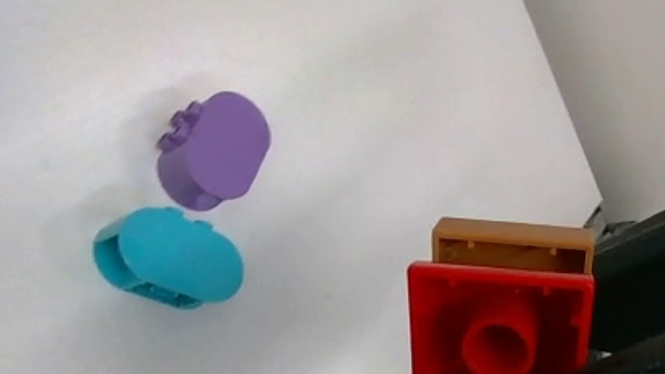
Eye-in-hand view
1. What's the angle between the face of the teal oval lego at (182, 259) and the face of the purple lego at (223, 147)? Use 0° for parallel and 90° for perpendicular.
2 degrees
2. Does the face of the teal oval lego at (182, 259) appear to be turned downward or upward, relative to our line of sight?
Upward
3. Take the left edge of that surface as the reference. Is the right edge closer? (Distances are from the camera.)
No
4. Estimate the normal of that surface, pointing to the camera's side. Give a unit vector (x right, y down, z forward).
(0.62, -0.24, -0.75)
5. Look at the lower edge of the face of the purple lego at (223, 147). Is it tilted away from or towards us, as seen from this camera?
Towards us
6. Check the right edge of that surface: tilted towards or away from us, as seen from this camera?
Away from us
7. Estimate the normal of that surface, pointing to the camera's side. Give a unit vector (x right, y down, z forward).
(0.60, -0.23, -0.76)
